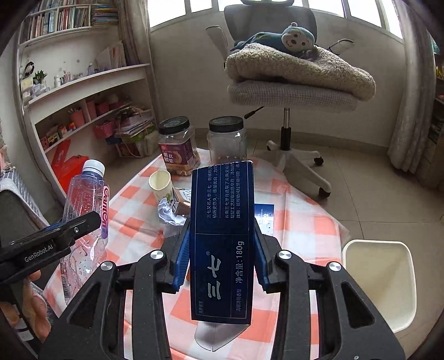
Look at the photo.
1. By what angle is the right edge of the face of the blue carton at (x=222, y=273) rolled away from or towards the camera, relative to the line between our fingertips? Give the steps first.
Normal (right, down, forward): x=-0.20, y=-0.22, z=-0.95
Line between the fingertips: x=1.00, y=0.00, z=0.00
Result: Towards by 12 degrees
